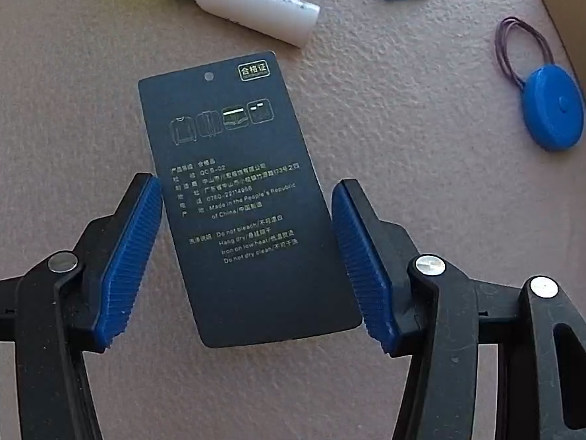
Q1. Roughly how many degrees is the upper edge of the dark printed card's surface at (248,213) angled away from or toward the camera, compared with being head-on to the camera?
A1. away by 4°

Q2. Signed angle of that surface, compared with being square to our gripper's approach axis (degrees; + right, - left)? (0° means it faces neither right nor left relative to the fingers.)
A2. -3

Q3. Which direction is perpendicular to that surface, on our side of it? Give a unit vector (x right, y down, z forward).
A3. (0.09, -0.05, -0.99)

